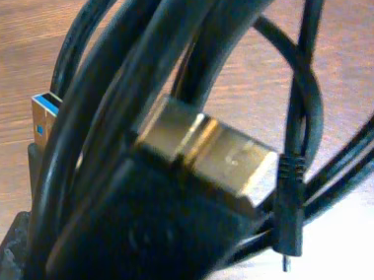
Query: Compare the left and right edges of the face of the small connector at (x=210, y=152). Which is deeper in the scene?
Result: right
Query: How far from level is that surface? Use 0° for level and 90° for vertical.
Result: 6°
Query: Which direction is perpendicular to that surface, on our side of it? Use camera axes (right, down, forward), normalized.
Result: [0.22, -0.05, -0.97]
